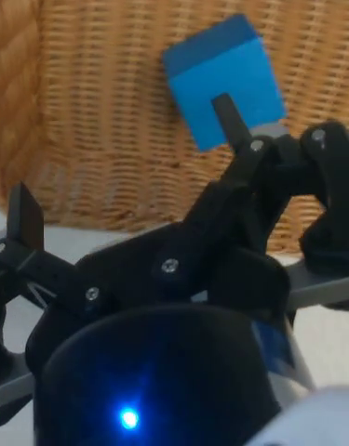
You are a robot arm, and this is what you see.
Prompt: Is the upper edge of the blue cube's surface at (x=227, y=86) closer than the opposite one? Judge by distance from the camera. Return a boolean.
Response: true

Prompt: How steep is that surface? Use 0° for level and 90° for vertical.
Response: 1°

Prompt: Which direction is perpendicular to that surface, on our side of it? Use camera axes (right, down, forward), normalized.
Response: [0.03, 0.54, -0.84]

